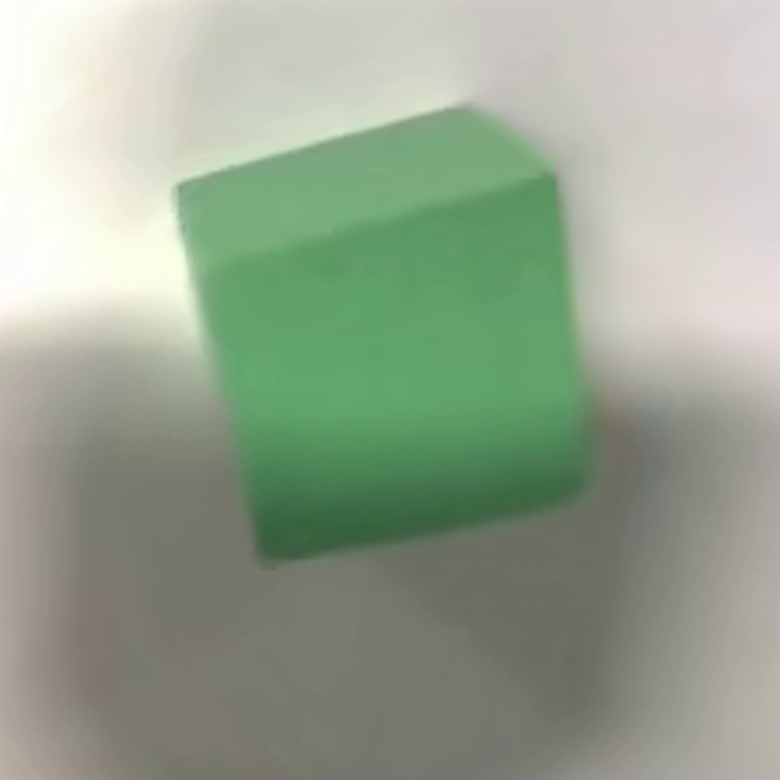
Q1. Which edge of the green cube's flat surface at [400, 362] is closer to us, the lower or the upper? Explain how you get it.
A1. Normal (right, down, forward): x=0.21, y=0.35, z=-0.91
Result: upper

